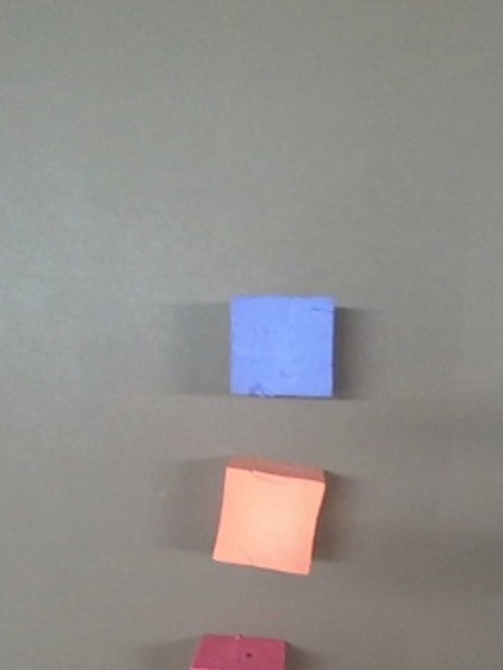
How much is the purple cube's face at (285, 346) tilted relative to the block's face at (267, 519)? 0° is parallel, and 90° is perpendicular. 2 degrees
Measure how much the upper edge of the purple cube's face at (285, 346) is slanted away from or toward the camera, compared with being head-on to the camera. 0 degrees
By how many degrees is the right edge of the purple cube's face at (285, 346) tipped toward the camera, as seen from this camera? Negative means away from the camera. 0
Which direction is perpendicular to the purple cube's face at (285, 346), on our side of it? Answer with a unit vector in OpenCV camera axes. (-0.04, -0.02, -1.00)
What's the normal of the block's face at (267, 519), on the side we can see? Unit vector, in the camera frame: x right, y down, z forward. (-0.07, -0.03, -1.00)
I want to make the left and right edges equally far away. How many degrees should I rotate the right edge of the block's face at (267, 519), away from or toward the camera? turn it away from the camera by 3 degrees
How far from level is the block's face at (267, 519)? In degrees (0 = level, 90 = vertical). 0 degrees
